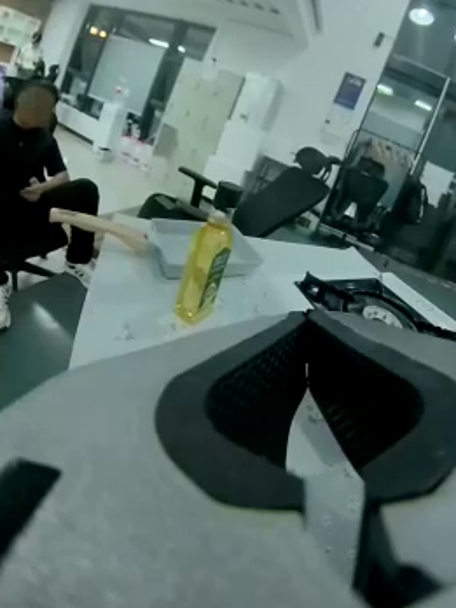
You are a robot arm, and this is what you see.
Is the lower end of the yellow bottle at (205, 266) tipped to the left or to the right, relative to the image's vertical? to the left
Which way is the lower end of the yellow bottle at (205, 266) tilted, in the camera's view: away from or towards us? away from us
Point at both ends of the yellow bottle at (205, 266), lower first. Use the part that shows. (188, 323) and (223, 213)
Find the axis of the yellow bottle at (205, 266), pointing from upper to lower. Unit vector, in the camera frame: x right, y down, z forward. [-0.28, 0.78, 0.55]
